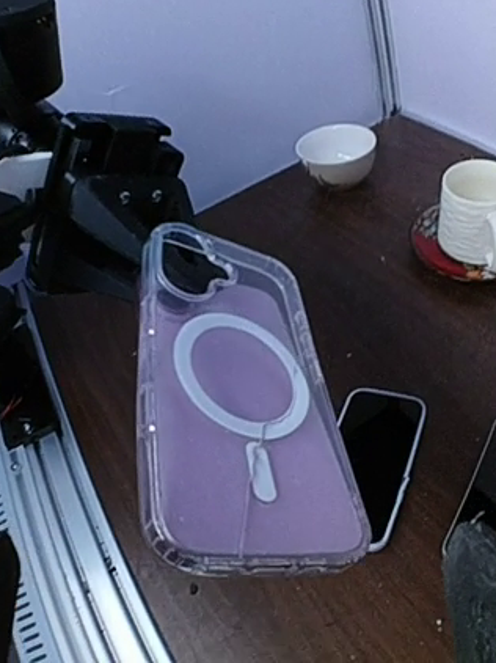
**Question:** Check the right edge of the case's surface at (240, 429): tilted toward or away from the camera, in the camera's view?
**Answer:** away

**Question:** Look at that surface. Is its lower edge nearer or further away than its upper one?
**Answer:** nearer

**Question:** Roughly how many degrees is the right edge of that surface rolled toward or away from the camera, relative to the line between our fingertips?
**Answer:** away by 26 degrees

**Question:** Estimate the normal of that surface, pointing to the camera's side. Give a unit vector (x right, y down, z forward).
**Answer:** [0.45, -0.66, -0.60]

